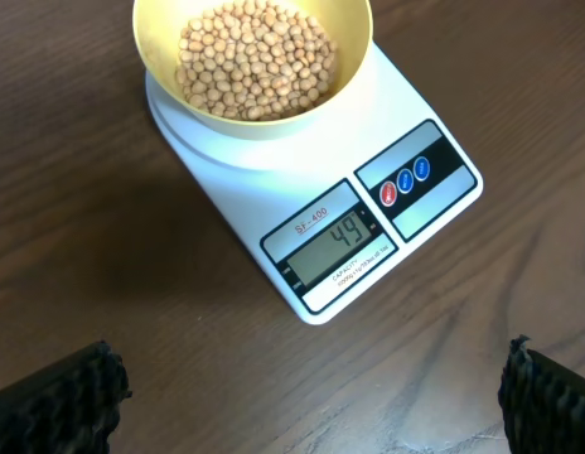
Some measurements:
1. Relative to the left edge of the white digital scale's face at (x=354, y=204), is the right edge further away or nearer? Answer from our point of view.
Further away
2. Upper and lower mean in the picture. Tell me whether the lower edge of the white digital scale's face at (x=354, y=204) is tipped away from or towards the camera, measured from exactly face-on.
Towards
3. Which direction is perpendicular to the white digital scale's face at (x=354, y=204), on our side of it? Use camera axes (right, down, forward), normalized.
[0.15, -0.16, -0.98]
